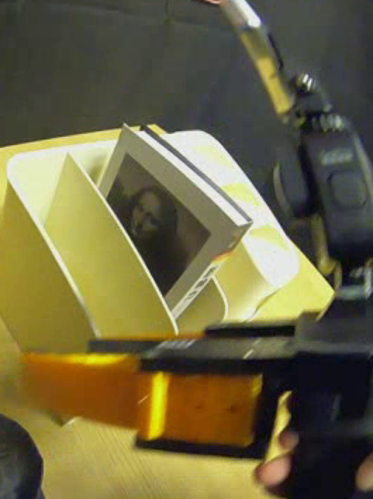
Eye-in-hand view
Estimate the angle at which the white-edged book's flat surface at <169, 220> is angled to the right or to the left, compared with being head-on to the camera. to the left by 40°
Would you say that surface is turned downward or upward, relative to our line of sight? downward
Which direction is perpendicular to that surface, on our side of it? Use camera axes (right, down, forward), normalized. (-0.61, 0.18, -0.77)
